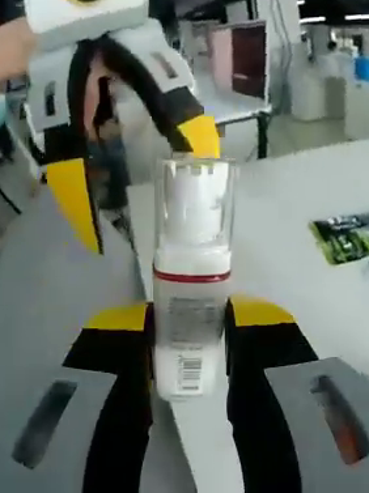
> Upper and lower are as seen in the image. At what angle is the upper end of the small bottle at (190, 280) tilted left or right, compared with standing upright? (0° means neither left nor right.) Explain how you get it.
Ends: upper (194, 158); lower (187, 400)
Axis, lower to upper (right, down, forward): [0.01, -0.90, -0.44]
Up: [-0.11, -0.77, -0.63]
Result: Right by 9 deg.
